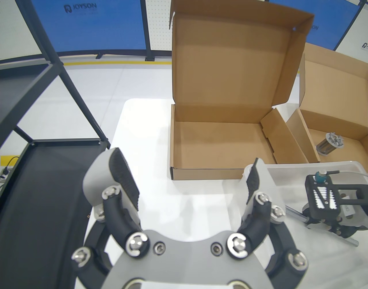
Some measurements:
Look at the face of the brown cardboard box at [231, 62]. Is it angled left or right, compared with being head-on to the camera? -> Right
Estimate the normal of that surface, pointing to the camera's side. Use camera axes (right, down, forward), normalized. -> [0.08, 0.48, -0.88]
